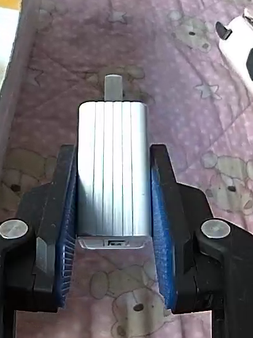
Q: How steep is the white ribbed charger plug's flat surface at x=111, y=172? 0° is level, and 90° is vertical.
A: 13 deg
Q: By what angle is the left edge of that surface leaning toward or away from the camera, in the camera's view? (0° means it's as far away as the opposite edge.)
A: 3 deg toward
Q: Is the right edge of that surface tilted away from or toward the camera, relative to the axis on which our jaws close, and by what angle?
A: 2 deg away
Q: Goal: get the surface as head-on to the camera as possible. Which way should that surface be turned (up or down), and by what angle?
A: turn it 16 deg down
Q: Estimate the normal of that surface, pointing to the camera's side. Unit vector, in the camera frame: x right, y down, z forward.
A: [0.09, -0.28, -0.95]
